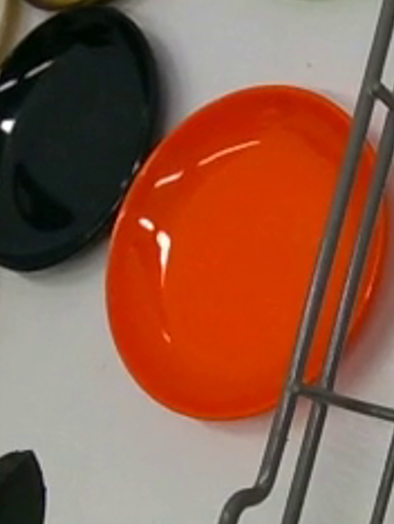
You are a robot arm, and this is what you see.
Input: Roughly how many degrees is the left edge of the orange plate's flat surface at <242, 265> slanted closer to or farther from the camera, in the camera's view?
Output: Farther from the camera by 37°.
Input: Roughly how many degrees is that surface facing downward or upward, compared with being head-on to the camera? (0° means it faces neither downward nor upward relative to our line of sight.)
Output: Upward by 18°.
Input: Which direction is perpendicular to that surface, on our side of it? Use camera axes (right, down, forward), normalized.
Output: [-0.63, -0.25, -0.74]
